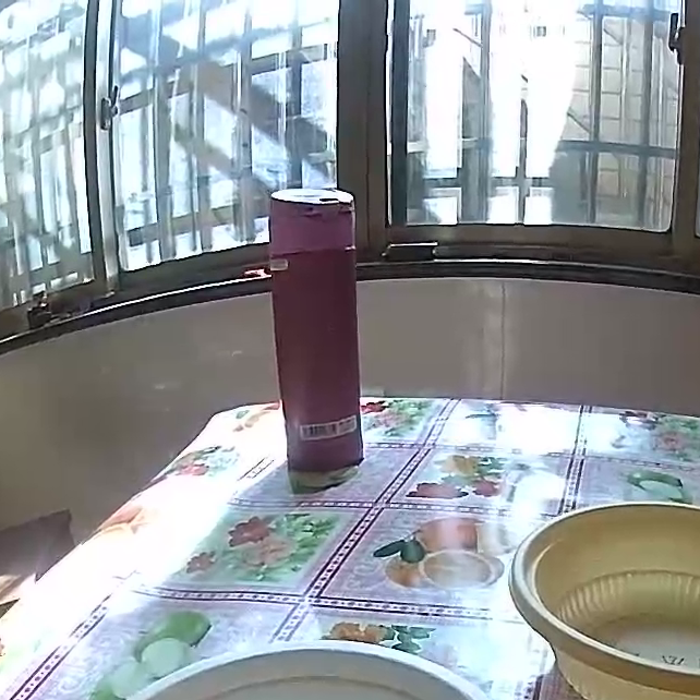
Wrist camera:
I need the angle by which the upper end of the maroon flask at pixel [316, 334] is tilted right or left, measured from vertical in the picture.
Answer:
5 deg left.
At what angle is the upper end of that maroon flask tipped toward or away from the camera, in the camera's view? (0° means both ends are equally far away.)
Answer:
9 deg toward.
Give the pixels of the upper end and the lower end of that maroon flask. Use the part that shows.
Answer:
[307, 186] and [332, 484]
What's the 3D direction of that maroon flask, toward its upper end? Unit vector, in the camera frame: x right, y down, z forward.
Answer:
(-0.09, -0.98, -0.17)
